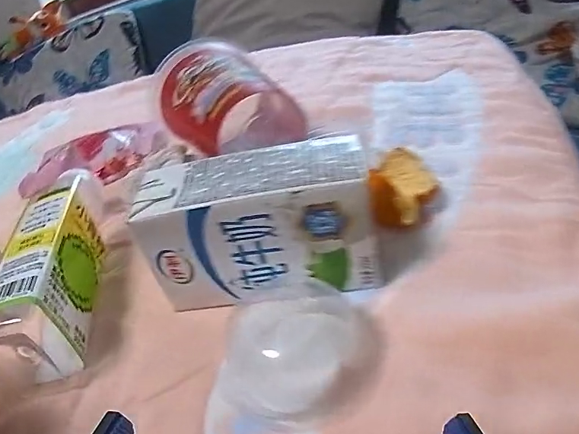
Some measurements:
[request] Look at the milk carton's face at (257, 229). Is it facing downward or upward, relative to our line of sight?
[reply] downward
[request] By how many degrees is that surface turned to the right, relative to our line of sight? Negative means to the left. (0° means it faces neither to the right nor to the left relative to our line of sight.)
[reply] -5
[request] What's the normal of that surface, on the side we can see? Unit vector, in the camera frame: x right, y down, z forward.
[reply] x=-0.02, y=0.61, z=-0.79
